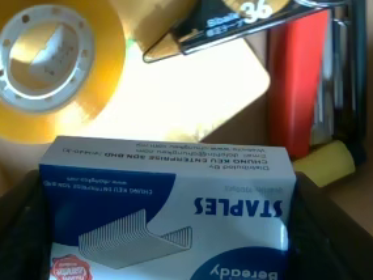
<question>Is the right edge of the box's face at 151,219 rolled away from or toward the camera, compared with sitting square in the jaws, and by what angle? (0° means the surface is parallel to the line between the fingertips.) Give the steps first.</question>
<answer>Normal (right, down, forward): x=-0.03, y=0.38, z=-0.92
Line between the fingertips: x=1.00, y=0.00, z=0.06
Result: 5° toward the camera</answer>
